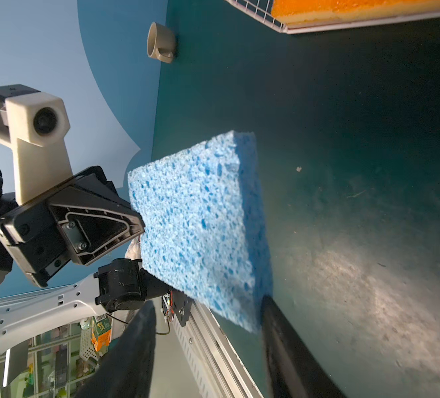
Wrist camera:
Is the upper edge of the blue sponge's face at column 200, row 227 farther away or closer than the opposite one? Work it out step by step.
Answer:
Normal (right, down, forward): [-0.70, 0.20, -0.69]
Result: Closer.
